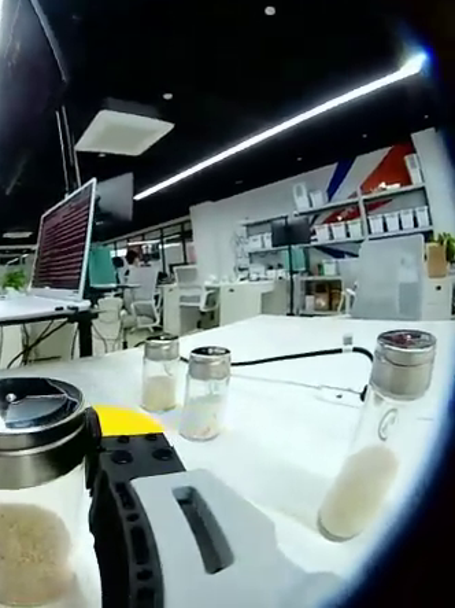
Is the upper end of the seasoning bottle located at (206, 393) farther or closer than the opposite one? Closer
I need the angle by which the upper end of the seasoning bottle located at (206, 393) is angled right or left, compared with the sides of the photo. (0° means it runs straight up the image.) Right by 7 degrees
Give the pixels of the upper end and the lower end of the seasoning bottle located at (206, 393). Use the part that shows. (210, 346) and (199, 439)
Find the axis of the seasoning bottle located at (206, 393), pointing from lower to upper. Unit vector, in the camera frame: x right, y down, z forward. [-0.03, -1.00, -0.08]
